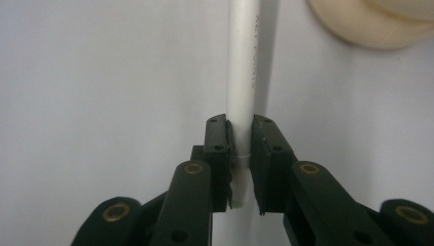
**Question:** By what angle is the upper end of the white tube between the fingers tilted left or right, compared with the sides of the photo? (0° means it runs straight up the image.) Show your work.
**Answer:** Ends: upper column 242, row 0; lower column 239, row 206
Result: Right by 1 degree

